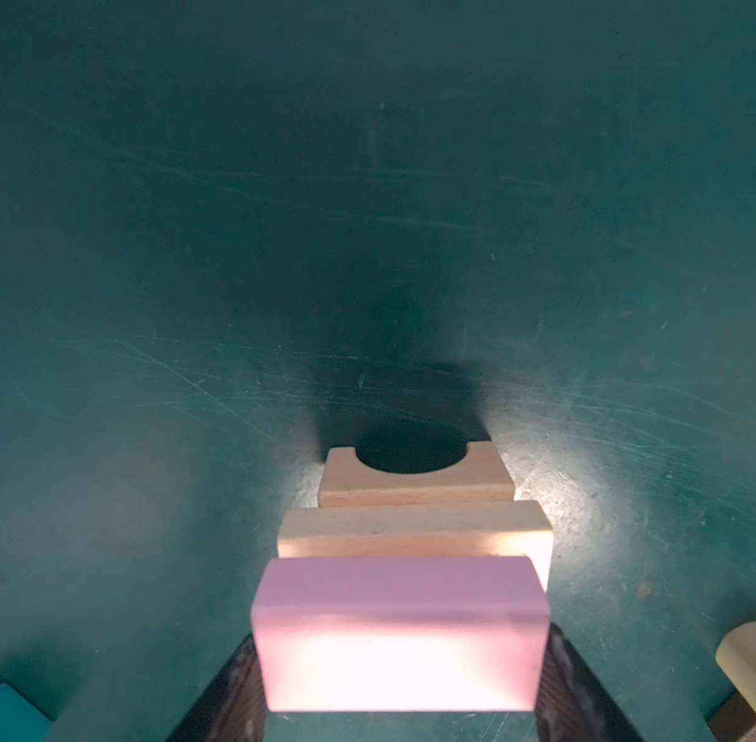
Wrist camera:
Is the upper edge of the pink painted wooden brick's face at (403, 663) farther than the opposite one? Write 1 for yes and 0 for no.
0

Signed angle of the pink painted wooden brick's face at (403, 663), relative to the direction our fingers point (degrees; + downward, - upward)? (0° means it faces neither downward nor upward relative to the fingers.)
-6

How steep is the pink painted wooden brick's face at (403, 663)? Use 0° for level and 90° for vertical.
2 degrees

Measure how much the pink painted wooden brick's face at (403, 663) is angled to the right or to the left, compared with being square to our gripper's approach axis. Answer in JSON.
{"direction": "left", "degrees": 1}

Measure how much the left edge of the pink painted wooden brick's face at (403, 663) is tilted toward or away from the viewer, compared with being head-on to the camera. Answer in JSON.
{"direction": "none", "degrees": 0}

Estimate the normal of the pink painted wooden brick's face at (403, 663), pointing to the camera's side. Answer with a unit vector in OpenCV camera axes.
(-0.05, 0.28, -0.96)

